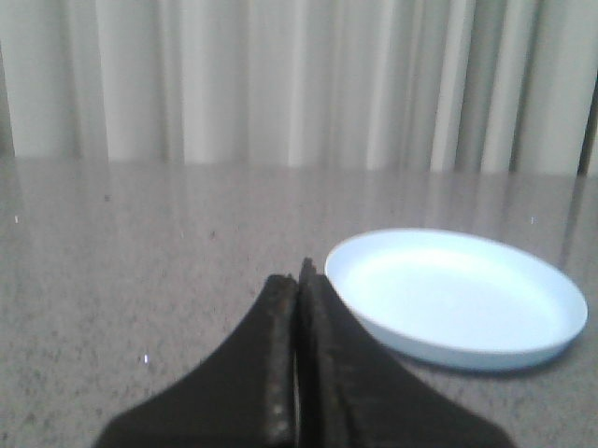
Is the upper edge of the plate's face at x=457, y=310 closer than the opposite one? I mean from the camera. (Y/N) N
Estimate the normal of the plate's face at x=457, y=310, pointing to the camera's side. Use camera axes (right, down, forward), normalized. (0.03, -0.93, -0.36)
